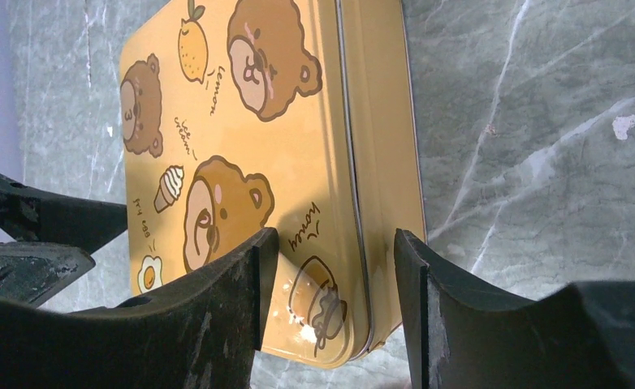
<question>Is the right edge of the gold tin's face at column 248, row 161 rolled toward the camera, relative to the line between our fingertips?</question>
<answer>Yes.</answer>
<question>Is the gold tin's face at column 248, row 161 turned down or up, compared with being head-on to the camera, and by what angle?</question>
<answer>1 degree down.</answer>
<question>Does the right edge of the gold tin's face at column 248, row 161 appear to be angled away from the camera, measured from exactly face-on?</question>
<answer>No.</answer>
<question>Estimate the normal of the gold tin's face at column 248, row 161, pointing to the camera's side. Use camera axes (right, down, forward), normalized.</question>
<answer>(-0.65, 0.07, -0.75)</answer>
